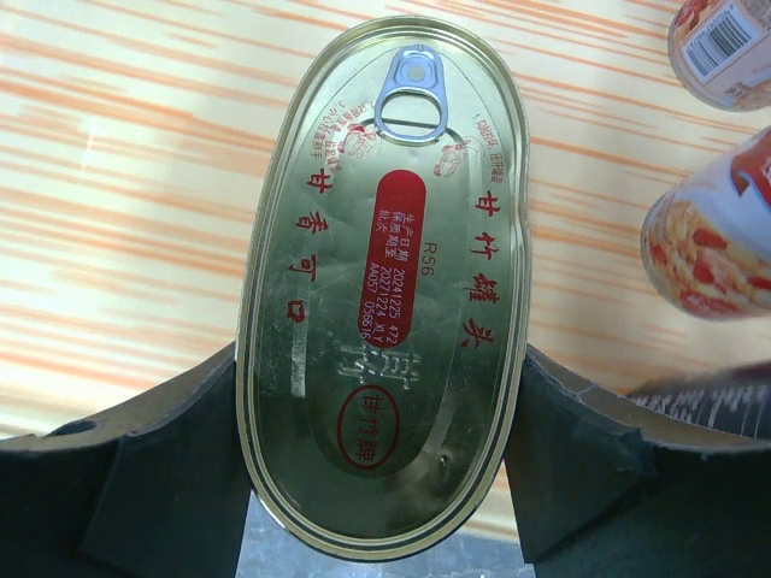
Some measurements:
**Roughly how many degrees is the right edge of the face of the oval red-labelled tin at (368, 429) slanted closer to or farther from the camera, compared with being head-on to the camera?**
0°

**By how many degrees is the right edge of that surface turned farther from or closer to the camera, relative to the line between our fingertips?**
farther by 2°

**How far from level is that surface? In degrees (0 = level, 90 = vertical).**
4°

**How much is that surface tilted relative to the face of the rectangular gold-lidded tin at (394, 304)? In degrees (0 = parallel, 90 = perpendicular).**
2°

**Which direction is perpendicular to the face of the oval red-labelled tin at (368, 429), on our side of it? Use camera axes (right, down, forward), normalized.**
(0.04, -0.19, -0.98)

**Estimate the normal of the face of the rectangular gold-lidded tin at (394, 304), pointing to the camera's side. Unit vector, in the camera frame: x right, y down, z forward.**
(0.01, -0.22, -0.98)

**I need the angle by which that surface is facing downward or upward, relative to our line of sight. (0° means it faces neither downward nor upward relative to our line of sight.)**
up by 11°

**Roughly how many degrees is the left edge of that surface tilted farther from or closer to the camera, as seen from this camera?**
closer by 2°

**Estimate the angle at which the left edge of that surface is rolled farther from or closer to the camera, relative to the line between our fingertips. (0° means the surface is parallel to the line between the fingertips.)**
0°

